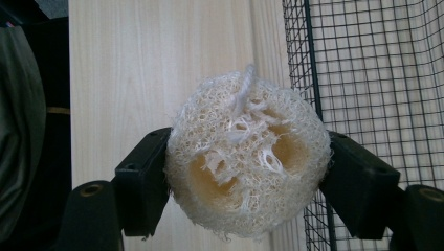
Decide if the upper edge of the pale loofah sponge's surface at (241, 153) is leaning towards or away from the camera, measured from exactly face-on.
Towards the camera.
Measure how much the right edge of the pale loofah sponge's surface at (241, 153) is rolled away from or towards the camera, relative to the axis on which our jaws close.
1 degree towards the camera.
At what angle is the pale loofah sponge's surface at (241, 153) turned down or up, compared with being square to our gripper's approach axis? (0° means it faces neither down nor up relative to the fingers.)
9 degrees up.
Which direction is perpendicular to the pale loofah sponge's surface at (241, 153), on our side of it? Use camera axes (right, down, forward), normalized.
x=-0.02, y=0.16, z=-0.99
